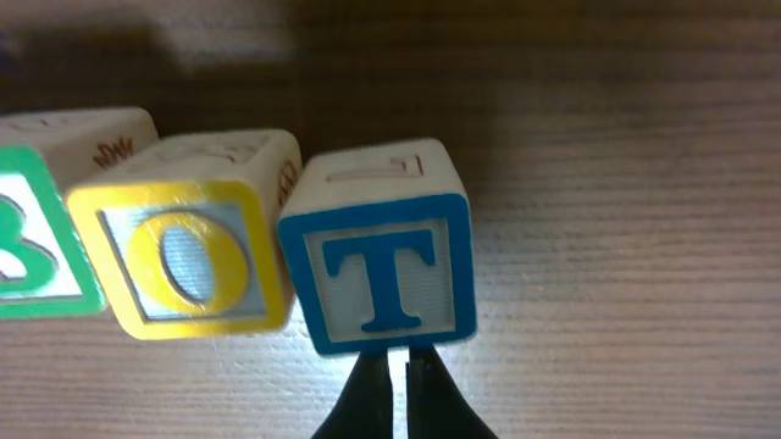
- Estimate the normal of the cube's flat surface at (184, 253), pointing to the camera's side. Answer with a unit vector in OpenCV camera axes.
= [0.02, 0.41, -0.91]
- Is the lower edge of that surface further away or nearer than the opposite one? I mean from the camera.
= further away
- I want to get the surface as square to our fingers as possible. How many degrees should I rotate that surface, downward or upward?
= 0 degrees
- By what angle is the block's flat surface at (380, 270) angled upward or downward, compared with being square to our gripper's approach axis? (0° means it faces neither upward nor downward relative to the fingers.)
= down by 1 degree
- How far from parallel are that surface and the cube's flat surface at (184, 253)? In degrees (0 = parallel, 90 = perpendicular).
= 1 degree
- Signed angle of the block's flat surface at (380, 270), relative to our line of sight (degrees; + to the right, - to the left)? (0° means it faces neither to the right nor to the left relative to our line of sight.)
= 0
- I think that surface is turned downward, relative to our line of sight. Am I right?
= yes
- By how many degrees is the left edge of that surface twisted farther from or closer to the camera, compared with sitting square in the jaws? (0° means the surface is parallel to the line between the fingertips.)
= closer by 1 degree
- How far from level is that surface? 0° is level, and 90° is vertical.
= 1 degree
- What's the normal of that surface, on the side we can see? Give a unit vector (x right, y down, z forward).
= [0.02, 0.43, -0.90]
